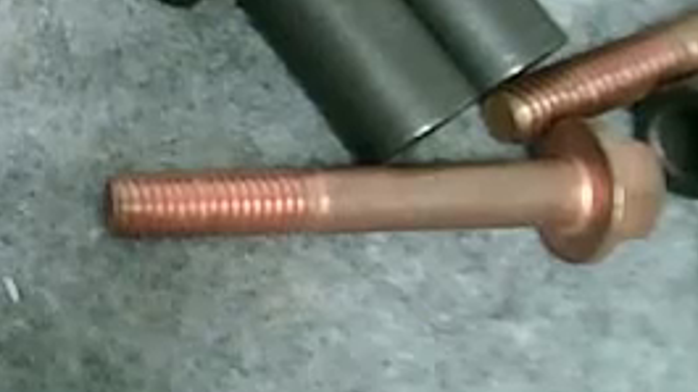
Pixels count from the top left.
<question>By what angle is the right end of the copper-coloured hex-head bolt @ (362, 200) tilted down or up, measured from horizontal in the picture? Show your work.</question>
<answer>Ends: right (662, 192); left (106, 207)
Result: up by 2 degrees</answer>
